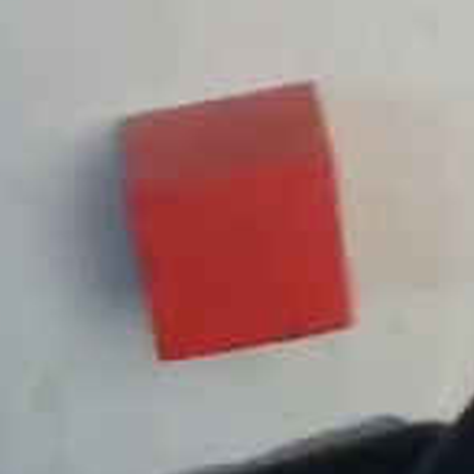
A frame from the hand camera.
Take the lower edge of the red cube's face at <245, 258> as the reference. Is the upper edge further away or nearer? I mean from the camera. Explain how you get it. Normal (right, down, forward): x=0.07, y=0.44, z=-0.90
Result: Nearer
